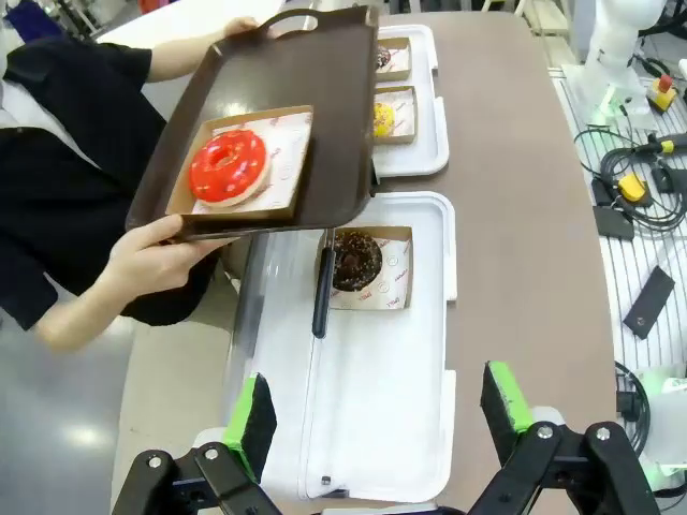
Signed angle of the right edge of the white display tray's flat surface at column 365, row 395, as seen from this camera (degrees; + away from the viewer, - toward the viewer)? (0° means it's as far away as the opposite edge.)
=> -9
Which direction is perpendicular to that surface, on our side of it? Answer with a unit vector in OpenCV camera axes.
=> x=-0.21, y=-0.43, z=-0.88
